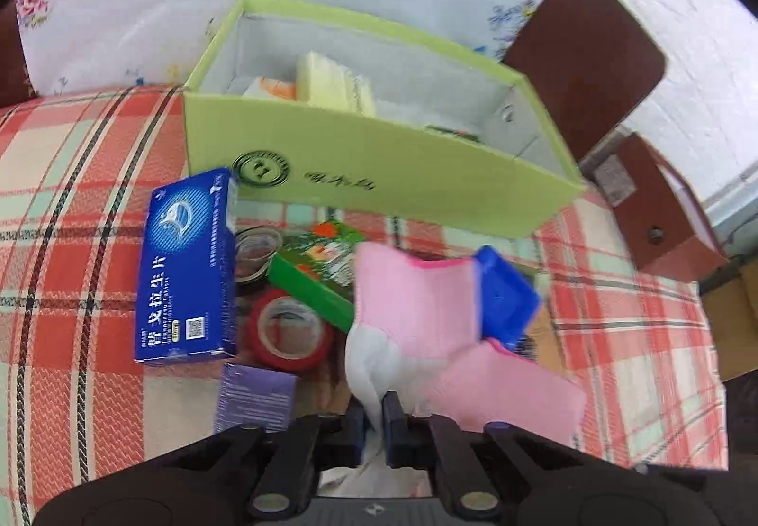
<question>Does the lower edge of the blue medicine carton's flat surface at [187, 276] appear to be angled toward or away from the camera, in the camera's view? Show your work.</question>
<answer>Normal (right, down, forward): x=-0.01, y=-0.41, z=-0.91
Result: toward the camera</answer>
